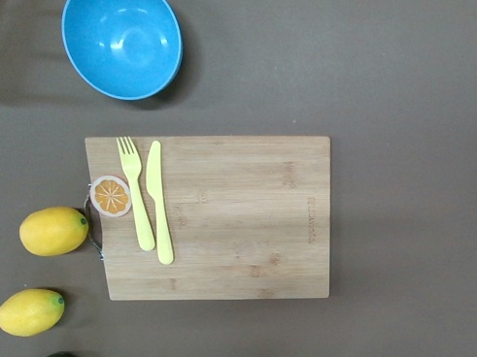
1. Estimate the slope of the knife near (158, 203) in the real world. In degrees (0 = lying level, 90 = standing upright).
0°.
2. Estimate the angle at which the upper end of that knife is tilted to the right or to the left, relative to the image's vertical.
8° left.
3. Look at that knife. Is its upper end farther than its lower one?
No.
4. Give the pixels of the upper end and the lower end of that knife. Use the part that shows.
(150, 141) and (167, 264)
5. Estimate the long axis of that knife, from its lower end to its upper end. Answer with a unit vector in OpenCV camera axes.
x=-0.07, y=-0.99, z=-0.10
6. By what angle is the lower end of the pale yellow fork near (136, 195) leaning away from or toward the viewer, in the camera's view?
6° away.
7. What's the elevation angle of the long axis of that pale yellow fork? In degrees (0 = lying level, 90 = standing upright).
0°.
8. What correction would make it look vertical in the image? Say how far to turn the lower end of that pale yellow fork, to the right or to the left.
Turn it 11° left.
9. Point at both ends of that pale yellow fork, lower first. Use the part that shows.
(147, 251) and (125, 137)
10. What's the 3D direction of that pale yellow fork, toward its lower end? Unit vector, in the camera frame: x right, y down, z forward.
x=0.11, y=0.99, z=0.09
